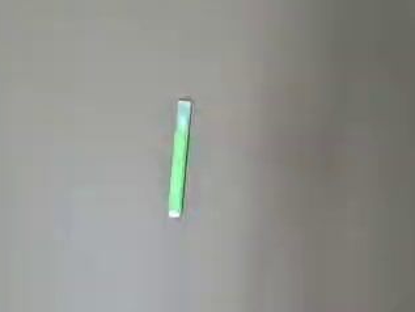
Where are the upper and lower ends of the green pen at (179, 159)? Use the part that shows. (184, 98) and (175, 218)
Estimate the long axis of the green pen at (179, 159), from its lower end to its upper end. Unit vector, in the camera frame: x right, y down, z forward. x=0.09, y=-1.00, z=-0.04
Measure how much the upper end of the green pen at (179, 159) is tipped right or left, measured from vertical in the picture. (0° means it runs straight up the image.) 5 deg right
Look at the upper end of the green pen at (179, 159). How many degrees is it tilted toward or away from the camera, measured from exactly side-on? 3 deg toward
